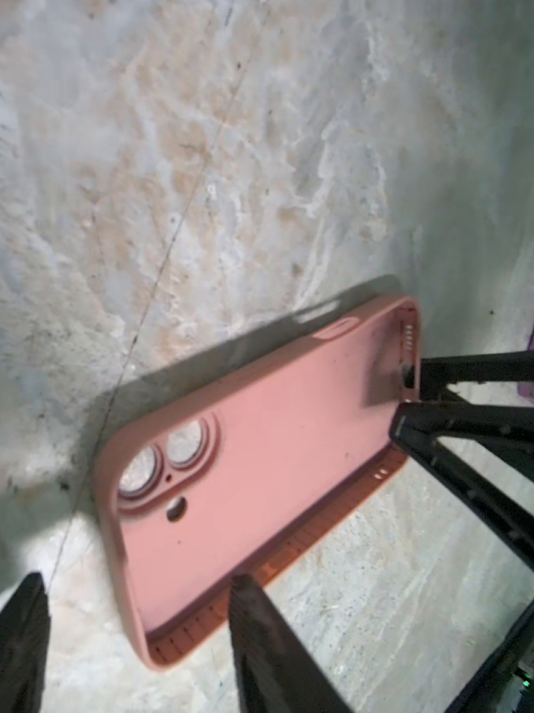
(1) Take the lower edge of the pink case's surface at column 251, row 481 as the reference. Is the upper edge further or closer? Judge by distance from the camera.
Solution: Closer.
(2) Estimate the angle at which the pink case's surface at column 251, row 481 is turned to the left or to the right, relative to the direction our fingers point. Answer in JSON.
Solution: {"direction": "right", "degrees": 32}
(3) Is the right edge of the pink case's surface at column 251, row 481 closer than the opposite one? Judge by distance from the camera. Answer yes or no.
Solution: No.
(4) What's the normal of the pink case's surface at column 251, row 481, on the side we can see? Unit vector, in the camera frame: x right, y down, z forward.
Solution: x=0.76, y=0.19, z=-0.62
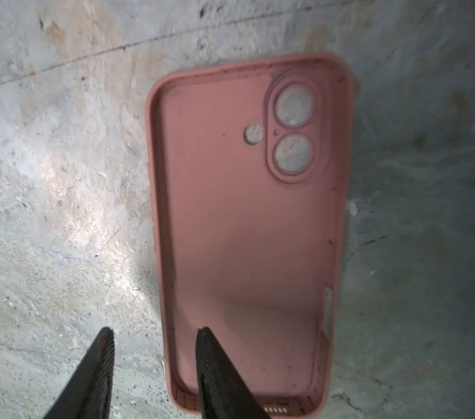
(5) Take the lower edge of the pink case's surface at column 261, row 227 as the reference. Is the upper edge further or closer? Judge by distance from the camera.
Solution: Closer.
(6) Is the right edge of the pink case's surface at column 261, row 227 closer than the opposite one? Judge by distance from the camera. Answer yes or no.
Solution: No.
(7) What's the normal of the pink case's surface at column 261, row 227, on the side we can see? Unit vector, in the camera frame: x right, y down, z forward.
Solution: x=0.21, y=0.23, z=-0.95
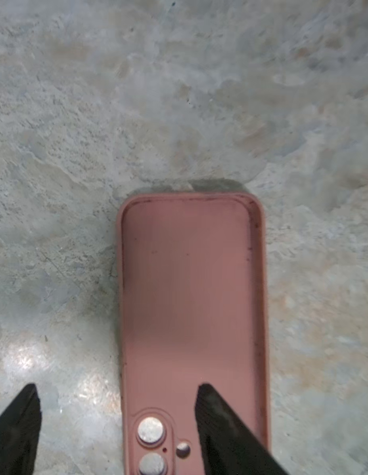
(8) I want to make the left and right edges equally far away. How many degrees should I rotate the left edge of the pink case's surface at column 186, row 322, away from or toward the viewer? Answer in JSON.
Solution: {"turn": "away", "degrees": 14}
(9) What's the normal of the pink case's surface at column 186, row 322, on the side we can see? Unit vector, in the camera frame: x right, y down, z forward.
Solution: x=0.24, y=-0.01, z=-0.97
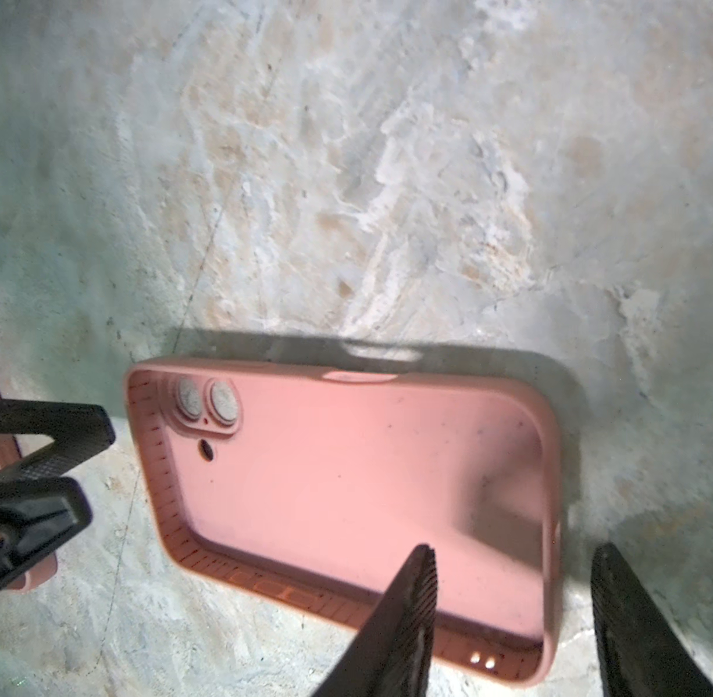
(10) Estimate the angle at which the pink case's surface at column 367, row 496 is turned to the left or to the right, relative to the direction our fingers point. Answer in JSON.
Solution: {"direction": "left", "degrees": 21}
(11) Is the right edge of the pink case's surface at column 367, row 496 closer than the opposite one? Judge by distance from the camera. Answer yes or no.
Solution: Yes.
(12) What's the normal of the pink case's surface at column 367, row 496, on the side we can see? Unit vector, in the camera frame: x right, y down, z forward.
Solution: x=-0.65, y=0.21, z=-0.73
